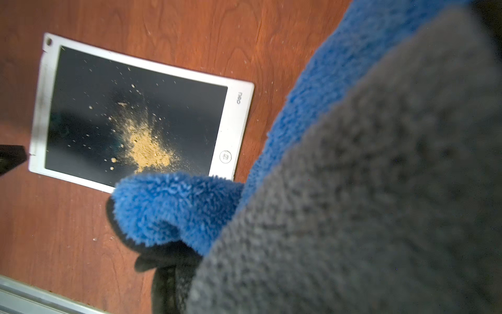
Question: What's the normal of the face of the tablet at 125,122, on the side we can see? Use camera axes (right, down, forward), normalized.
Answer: (-0.05, 0.07, -1.00)

